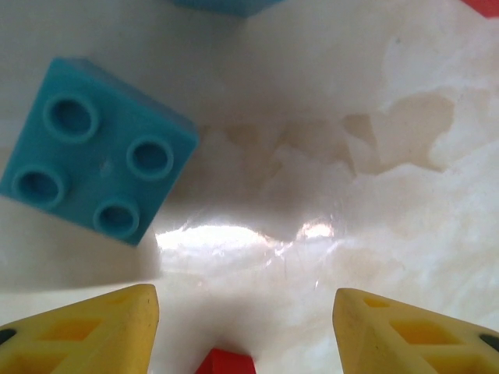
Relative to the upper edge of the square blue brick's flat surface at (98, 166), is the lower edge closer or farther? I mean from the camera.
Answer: farther
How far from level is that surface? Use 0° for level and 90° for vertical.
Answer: 1 degree
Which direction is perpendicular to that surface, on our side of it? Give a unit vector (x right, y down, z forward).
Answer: x=0.20, y=0.37, z=-0.91
